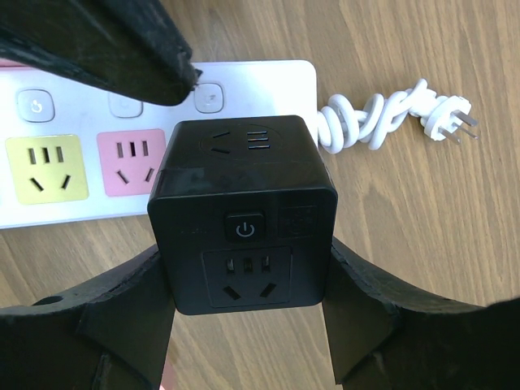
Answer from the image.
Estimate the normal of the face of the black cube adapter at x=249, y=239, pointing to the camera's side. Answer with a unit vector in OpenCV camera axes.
(0.08, 0.58, -0.81)
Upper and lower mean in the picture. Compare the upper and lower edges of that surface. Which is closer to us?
upper
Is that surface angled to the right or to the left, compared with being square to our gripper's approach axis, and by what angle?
right by 5 degrees
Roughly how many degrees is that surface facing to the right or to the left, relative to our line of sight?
right by 4 degrees
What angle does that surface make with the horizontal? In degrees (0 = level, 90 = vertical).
25 degrees
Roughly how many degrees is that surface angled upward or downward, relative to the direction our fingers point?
up by 14 degrees
